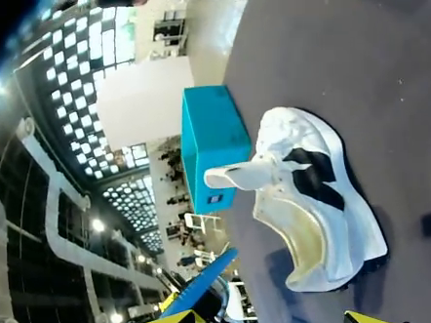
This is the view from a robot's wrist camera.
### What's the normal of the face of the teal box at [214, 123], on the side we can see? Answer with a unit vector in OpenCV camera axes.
x=0.11, y=-0.62, z=-0.78

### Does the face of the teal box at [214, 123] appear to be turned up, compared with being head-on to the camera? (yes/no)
Yes.

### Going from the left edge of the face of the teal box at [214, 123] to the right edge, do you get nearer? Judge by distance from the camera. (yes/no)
No.

